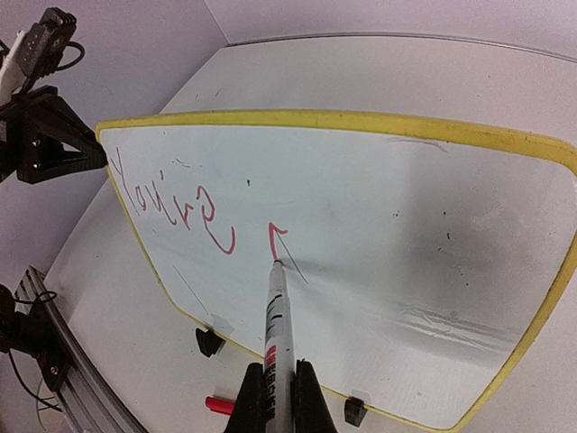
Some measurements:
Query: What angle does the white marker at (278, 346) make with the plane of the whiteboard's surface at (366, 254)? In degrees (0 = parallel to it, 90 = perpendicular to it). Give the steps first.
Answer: Ends: lower (280, 432); upper (277, 261)
Axis, upper to lower (right, down, forward): [0.04, 0.33, -0.94]
Other normal: [-0.55, 0.52, -0.66]
Result: 50 degrees
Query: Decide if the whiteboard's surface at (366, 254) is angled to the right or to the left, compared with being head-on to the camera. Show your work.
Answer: Normal (right, down, forward): [-0.55, 0.52, -0.66]
Result: Left
